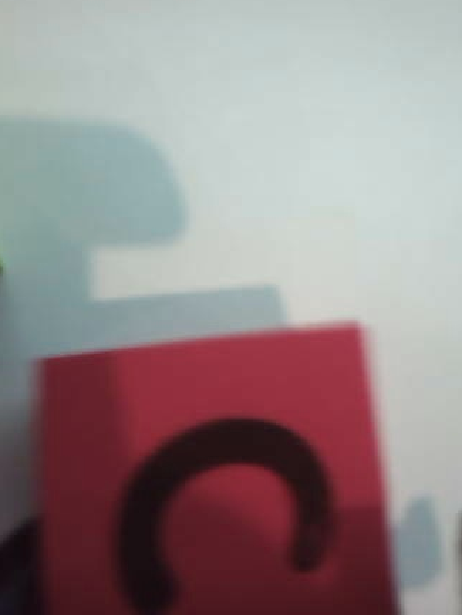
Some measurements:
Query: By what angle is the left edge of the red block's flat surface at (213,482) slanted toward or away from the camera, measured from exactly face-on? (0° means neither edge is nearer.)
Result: 1° away
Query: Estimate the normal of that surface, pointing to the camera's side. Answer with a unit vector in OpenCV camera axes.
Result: [0.00, -0.21, -0.98]
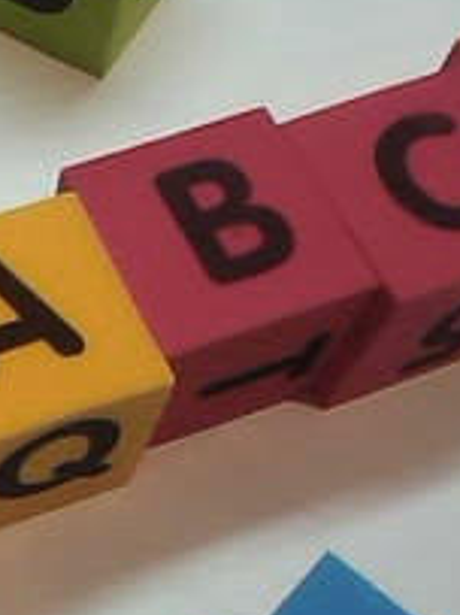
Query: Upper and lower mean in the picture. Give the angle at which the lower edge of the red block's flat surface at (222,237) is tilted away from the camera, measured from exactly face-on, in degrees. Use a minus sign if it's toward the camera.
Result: -35
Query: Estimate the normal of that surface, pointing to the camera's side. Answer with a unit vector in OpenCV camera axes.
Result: [0.24, -0.52, -0.82]
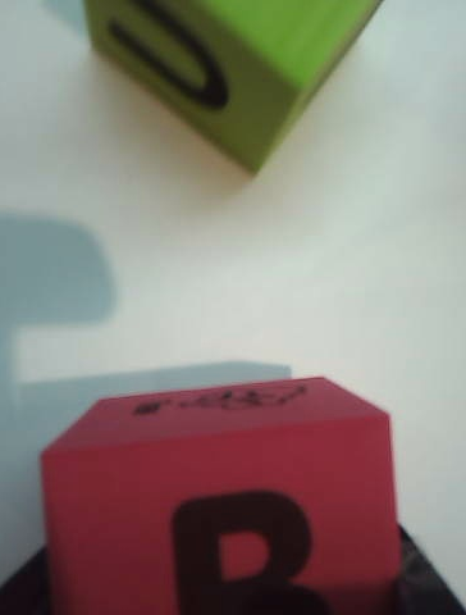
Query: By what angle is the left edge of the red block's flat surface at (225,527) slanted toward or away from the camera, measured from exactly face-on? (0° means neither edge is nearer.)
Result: 3° toward
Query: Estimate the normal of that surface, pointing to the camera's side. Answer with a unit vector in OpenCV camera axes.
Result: [0.05, 0.01, -1.00]
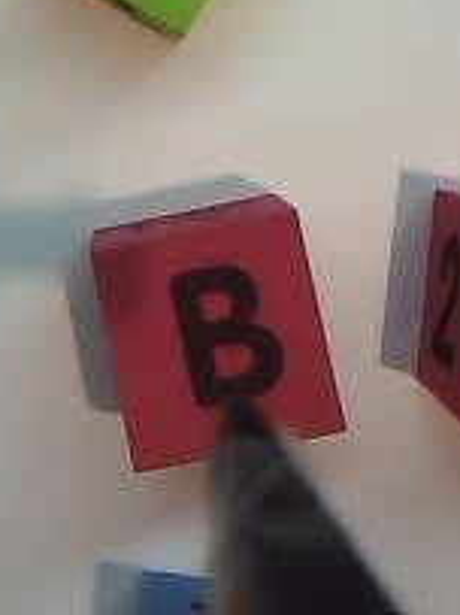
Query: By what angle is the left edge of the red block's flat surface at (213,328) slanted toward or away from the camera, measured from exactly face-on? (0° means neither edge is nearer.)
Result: 4° toward
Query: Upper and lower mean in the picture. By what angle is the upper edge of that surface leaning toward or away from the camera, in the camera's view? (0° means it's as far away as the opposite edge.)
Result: 9° toward
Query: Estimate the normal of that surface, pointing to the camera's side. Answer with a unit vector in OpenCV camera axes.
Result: [0.08, 0.14, -0.99]
